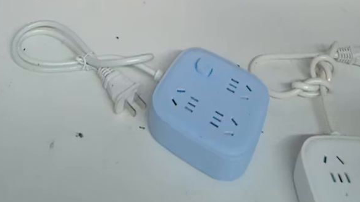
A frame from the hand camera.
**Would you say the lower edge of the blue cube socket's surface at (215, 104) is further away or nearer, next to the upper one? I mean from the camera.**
nearer

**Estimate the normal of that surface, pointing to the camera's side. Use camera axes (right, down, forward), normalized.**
(0.16, -0.66, -0.74)

